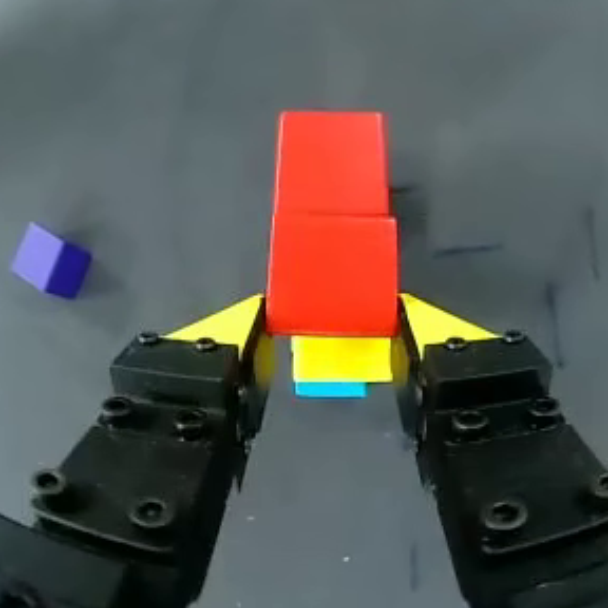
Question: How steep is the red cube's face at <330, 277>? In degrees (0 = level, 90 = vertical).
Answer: 8°.

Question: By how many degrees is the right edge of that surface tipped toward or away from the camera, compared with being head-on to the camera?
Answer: Toward the camera by 1°.

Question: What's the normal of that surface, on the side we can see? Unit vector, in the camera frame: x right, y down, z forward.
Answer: [-0.08, 0.05, -1.00]

